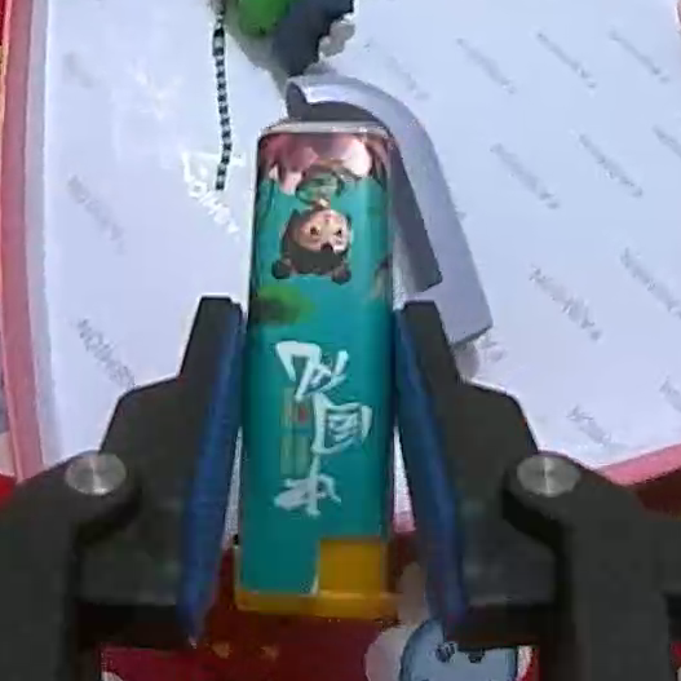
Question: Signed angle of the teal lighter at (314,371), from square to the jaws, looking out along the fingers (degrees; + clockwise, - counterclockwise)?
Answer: 3

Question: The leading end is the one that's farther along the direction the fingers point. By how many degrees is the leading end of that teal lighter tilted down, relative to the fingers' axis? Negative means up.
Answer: -47

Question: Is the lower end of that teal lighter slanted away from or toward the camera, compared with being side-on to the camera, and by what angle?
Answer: 11 deg toward

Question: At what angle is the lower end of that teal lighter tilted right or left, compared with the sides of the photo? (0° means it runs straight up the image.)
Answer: 2 deg left

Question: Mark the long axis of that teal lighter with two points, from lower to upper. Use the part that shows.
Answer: (306,617) and (322,122)

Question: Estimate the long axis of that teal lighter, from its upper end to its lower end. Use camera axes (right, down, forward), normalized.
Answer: [-0.02, 0.98, -0.21]

